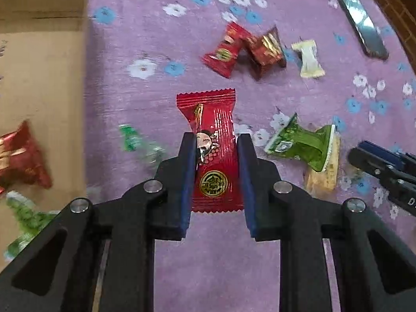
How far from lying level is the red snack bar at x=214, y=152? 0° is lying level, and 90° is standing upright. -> 7 degrees
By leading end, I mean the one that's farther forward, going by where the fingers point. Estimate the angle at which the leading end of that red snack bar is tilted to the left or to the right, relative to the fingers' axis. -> 5 degrees to the left
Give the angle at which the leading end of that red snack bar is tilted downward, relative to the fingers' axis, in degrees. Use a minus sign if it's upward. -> -35
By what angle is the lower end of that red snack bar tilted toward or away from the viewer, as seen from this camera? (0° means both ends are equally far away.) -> 24 degrees toward the viewer
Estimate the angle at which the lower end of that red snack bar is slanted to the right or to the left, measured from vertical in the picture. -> 4 degrees to the right
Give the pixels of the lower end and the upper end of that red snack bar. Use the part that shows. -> x=219, y=212 and x=209, y=91
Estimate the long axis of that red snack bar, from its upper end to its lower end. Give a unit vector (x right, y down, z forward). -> x=0.06, y=0.93, z=-0.36
